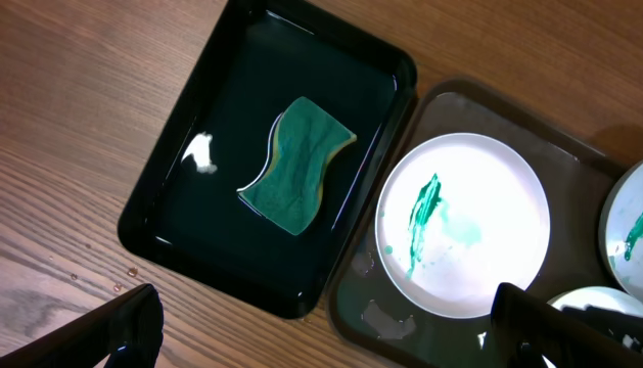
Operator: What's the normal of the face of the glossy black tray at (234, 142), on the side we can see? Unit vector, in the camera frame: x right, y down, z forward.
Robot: (0.08, -0.03, -1.00)
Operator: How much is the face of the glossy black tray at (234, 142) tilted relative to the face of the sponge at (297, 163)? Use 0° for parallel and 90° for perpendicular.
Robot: 1 degree
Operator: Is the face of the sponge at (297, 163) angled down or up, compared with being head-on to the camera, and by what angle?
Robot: up by 5 degrees
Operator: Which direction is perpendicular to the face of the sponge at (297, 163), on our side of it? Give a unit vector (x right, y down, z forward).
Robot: (0.08, -0.02, -1.00)
